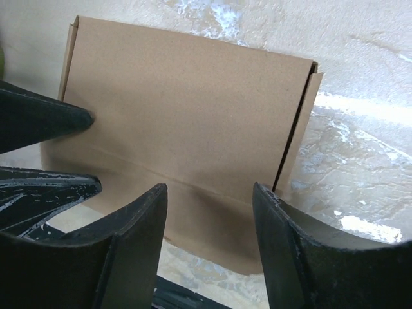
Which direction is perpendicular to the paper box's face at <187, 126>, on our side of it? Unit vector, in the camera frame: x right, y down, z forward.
(-0.34, 0.07, -0.94)
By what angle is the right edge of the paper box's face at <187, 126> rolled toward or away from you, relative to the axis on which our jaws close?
19° toward
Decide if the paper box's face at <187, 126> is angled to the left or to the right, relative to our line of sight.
left
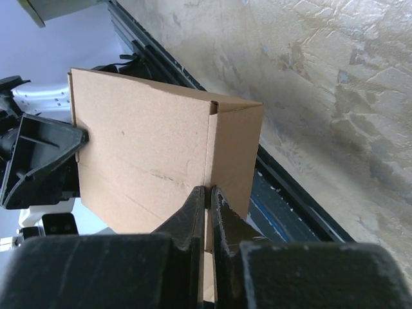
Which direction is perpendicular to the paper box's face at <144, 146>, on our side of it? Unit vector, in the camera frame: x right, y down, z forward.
(-0.66, 0.19, -0.72)
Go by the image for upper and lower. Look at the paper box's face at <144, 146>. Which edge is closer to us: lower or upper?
upper
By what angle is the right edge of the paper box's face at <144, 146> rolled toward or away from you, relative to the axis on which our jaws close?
40° toward
